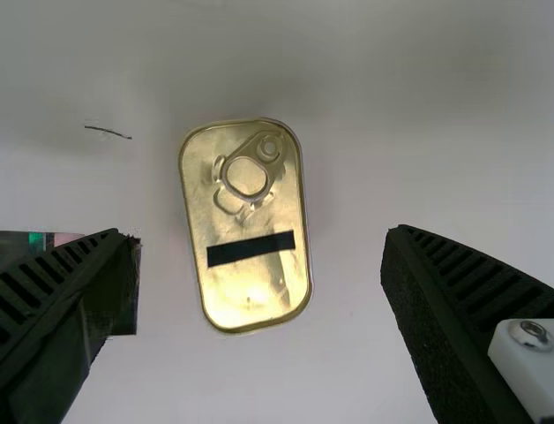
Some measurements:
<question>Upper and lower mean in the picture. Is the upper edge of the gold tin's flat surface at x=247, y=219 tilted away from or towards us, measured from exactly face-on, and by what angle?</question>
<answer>Towards by 15°</answer>
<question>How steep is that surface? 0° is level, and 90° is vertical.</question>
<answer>6°</answer>
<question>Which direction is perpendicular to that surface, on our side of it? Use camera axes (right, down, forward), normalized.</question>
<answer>[0.13, 0.23, -0.96]</answer>
